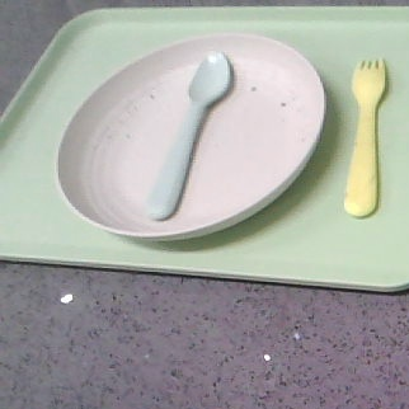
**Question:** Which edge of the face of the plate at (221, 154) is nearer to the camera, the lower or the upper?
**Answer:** Lower

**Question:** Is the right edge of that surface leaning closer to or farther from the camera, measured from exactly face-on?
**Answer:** Closer

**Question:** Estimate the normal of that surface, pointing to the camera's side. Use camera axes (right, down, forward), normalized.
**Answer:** (-0.34, -0.63, -0.70)

